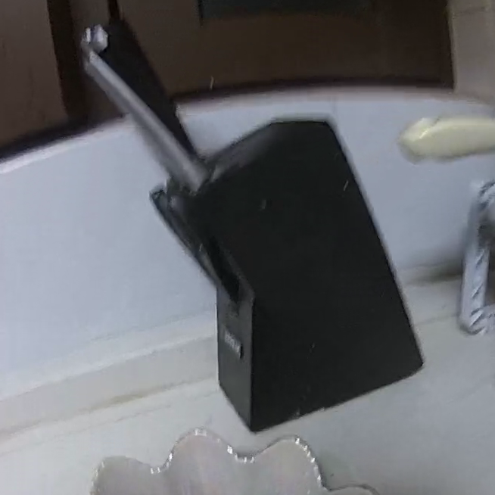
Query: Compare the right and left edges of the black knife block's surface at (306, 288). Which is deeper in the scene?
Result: The right edge
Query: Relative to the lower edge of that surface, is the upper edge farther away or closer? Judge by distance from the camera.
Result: Closer
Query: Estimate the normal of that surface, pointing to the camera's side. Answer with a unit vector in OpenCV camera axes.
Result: (0.33, 0.26, -0.91)
